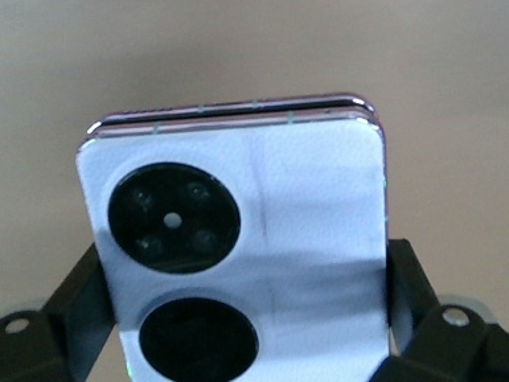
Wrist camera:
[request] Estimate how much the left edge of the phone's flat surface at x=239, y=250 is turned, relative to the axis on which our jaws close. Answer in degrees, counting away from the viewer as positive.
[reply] -1
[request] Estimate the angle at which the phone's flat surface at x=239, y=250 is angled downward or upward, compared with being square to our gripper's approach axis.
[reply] 10 degrees downward.
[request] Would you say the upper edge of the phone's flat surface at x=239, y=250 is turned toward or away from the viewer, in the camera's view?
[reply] Toward the viewer.
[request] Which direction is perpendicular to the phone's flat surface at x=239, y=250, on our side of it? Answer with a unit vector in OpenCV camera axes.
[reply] (-0.03, 0.51, -0.86)
